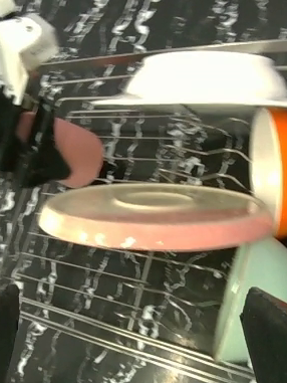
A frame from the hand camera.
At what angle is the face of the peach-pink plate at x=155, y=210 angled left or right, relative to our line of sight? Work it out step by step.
Normal (right, down, forward): x=-0.01, y=-0.98, z=-0.18
Result: Right by 1 degree
